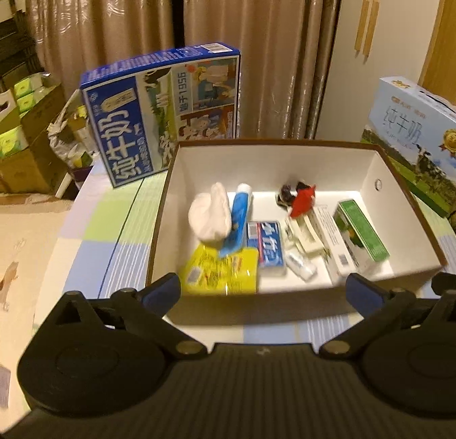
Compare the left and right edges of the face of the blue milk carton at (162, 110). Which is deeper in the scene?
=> Right
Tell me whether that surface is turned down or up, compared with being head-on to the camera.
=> Down
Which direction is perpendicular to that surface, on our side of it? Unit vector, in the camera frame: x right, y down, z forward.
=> (0.43, 0.70, -0.57)
